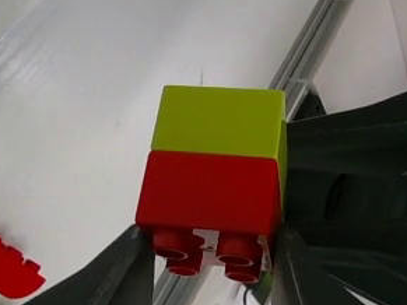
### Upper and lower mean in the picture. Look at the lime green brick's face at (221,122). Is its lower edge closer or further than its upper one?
Closer

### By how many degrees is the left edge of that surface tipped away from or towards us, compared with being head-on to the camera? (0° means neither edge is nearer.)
5° away from us

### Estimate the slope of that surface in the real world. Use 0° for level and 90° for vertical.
66°

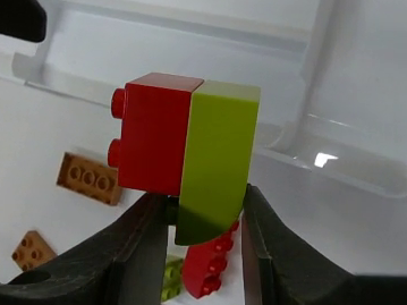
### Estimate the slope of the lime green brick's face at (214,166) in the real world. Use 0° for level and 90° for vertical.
26°

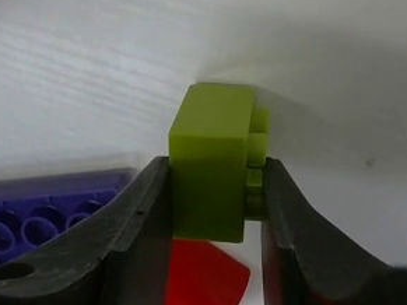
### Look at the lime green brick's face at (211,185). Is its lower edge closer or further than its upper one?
Further

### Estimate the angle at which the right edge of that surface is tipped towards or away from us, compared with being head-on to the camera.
7° towards us

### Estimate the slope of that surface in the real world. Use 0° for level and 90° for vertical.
3°

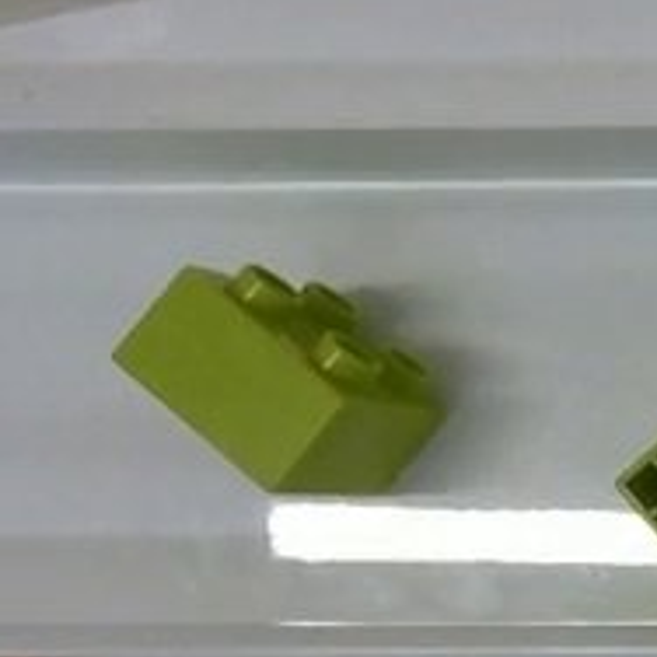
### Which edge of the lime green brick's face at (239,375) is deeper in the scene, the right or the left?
The left edge

